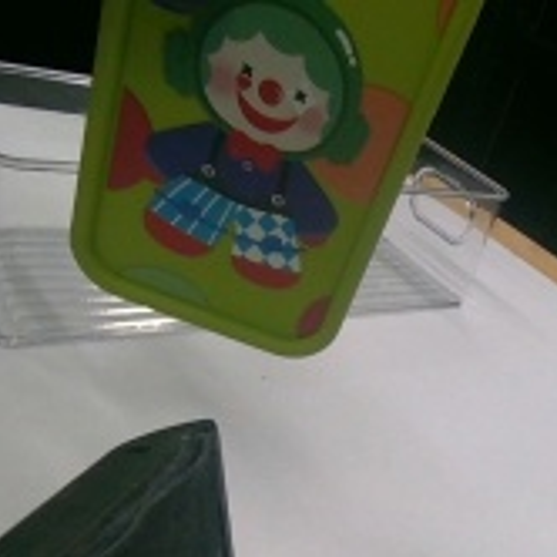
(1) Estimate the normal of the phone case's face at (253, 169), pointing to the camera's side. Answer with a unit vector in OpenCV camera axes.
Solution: (-0.22, 0.49, -0.85)
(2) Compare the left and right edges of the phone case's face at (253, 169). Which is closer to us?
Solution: right
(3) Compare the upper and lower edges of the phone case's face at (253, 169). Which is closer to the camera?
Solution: upper
